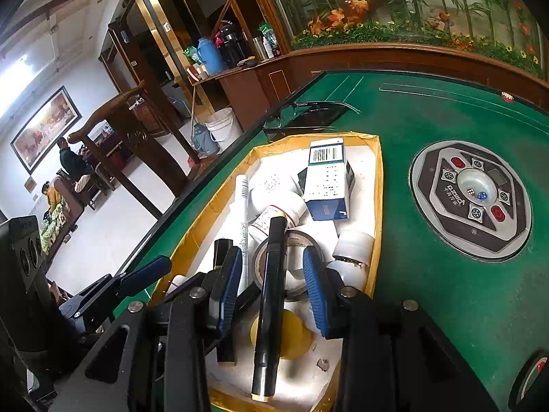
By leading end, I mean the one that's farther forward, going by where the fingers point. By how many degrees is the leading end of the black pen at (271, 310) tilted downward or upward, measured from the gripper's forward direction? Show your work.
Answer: Ends: upper (278, 216); lower (263, 401)
Axis, lower to upper (right, down, forward): [0.07, -0.79, 0.61]
Fingers: [-0.01, -0.30, 0.95]
Result: Up by 35°
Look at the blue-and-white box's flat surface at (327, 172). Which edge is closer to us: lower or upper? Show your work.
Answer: Normal (right, down, forward): [-0.37, -0.54, -0.75]
Result: Lower
